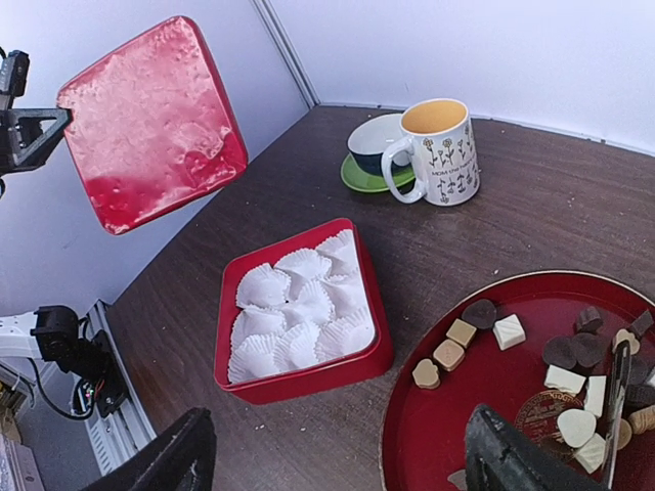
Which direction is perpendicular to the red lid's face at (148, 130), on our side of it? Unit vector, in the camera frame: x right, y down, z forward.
(0.09, 0.32, -0.94)

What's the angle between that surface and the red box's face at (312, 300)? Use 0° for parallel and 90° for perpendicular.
62 degrees

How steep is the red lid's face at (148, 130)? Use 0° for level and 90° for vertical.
67 degrees

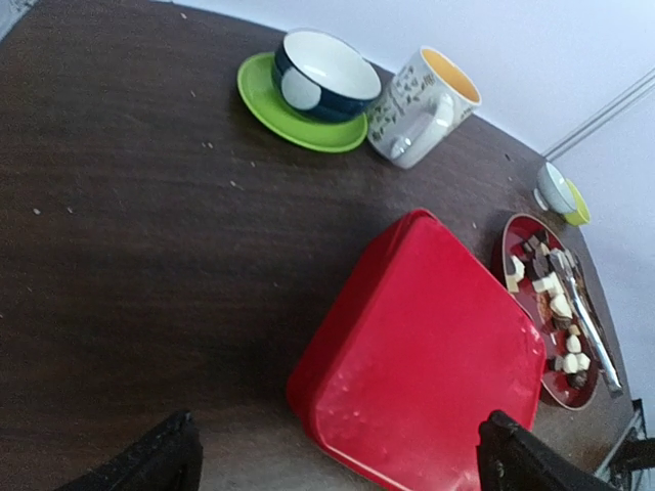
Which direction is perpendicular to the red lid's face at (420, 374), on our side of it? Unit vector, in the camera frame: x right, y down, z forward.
(0.44, -0.41, -0.80)

